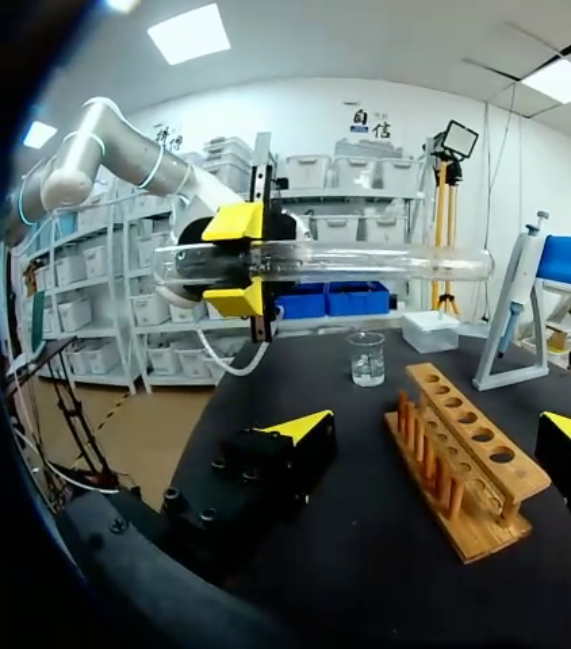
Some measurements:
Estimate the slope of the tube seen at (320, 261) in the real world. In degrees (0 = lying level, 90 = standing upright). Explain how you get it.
Ends: left (153, 270); right (493, 266)
Axis, right to left (right, down, forward): (-1.00, 0.06, 0.03)
Up: (-0.11, -0.96, -0.25)
Result: 3°
